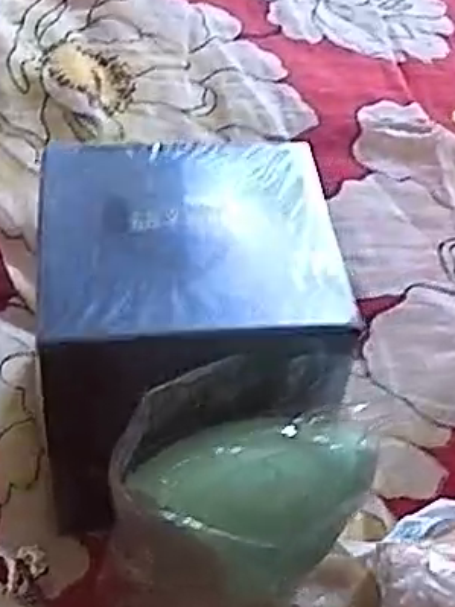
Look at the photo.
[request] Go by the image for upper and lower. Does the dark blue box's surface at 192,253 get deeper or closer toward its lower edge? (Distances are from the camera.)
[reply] Closer
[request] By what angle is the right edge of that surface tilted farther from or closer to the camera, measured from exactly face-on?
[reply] Farther from the camera by 6°
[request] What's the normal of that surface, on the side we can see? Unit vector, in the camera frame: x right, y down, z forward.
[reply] x=0.09, y=-0.71, z=-0.70
